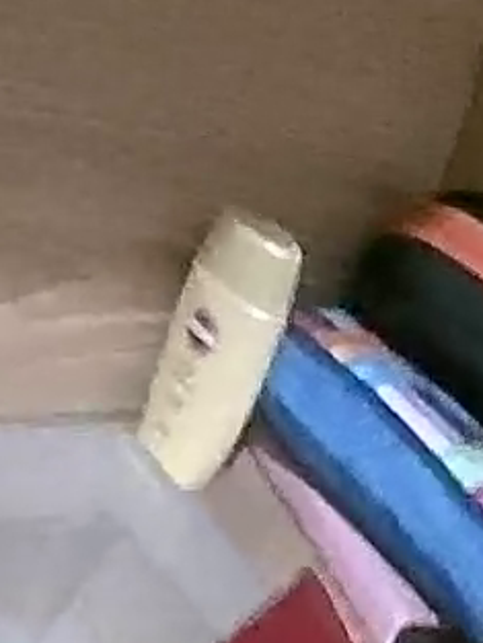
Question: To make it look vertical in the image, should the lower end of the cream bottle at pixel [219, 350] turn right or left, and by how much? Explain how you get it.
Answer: Ends: lower [168, 480]; upper [265, 219]
Result: Turn it 20° right

